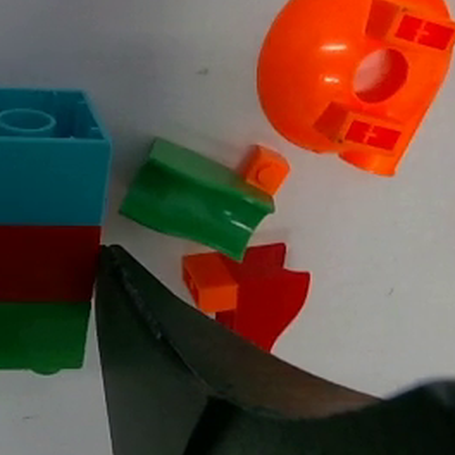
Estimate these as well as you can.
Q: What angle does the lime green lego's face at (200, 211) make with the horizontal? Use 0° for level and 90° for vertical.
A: 9°
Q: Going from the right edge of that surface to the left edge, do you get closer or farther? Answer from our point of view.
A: closer
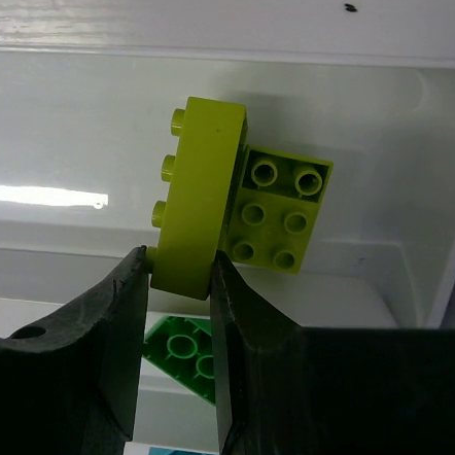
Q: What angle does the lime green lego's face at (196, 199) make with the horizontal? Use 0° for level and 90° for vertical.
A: 17°
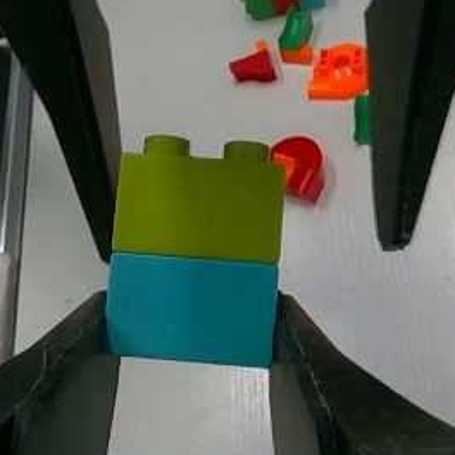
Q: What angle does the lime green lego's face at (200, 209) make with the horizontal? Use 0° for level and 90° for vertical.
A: 23°
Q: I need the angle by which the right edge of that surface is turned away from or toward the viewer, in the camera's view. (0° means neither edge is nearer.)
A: toward the viewer by 4°
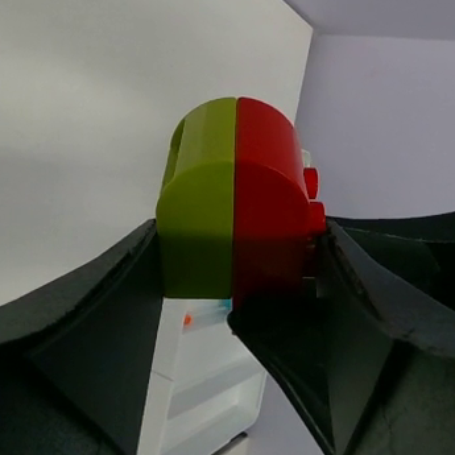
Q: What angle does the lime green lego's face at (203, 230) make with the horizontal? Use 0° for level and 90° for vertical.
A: 60°
